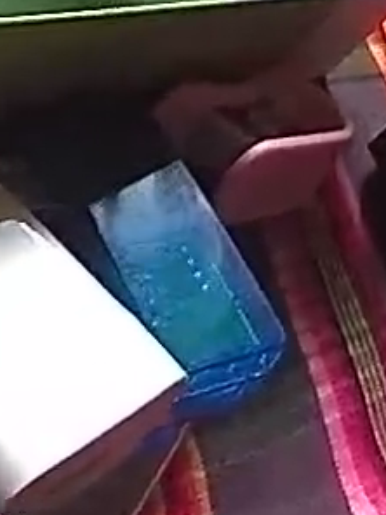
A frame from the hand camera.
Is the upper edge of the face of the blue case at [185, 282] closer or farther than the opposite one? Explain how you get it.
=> Normal (right, down, forward): [0.38, -0.62, -0.69]
Result: Farther
